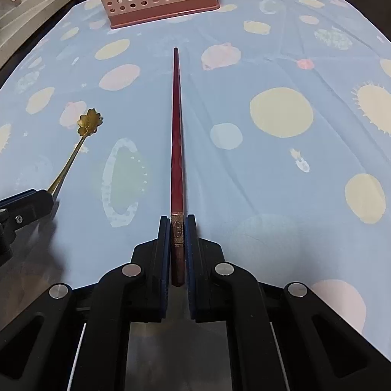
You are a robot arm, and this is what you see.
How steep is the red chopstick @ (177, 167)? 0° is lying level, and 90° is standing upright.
4°
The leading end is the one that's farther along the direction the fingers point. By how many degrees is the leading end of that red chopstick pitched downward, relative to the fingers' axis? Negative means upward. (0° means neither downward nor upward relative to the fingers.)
-38
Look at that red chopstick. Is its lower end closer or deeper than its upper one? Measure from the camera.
closer
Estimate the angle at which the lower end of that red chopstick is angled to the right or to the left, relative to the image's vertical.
1° to the right
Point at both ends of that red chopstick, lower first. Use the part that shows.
(178, 286) and (176, 47)
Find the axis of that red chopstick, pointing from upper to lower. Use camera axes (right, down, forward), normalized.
[0.05, 0.87, -0.49]
